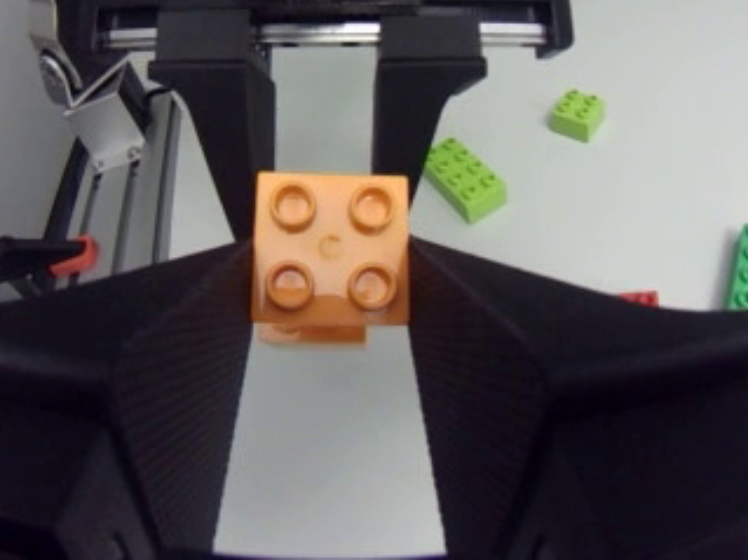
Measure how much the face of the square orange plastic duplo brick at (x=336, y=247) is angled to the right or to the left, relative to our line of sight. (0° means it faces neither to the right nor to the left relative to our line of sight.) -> 1 degree right
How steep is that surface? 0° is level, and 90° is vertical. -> 37 degrees
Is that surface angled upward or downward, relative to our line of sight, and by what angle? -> 6 degrees up
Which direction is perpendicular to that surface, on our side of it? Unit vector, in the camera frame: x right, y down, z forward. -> x=0.09, y=-0.04, z=-1.00
